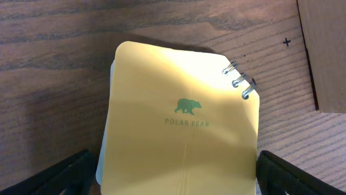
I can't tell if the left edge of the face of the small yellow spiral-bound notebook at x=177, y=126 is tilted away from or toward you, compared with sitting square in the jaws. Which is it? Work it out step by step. Normal (right, down, forward): [0.16, -0.10, -0.98]
Line between the fingertips: [1.00, 0.01, -0.01]
Result: toward me
